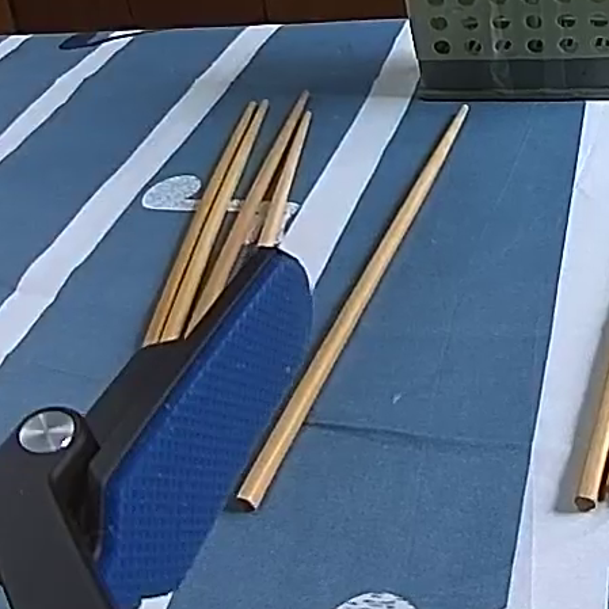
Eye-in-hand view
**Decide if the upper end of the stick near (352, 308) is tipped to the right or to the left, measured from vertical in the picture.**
To the right.

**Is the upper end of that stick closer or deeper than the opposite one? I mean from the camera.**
Deeper.

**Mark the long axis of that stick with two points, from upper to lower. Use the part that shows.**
(468, 106) and (245, 509)

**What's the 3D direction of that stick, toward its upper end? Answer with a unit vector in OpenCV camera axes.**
[0.43, -0.67, 0.61]

